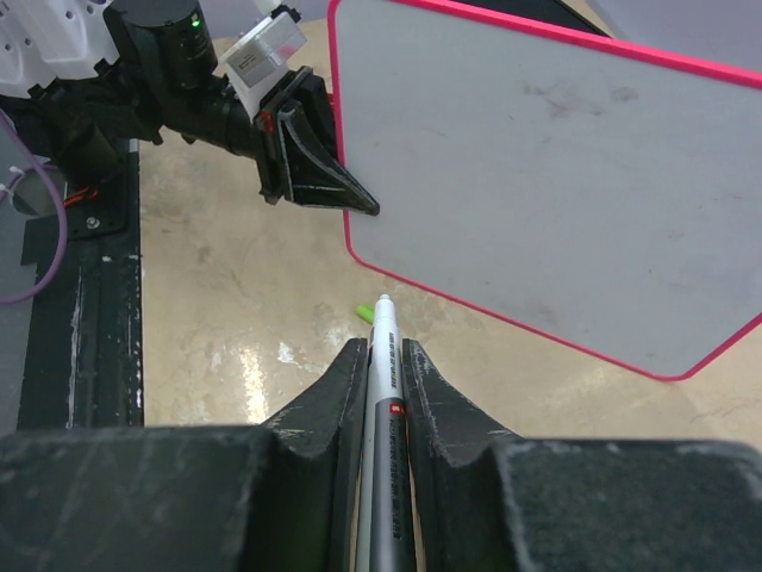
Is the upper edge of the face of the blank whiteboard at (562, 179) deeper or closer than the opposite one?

closer

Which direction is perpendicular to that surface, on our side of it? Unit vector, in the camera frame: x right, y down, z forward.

[-0.44, 0.74, -0.51]

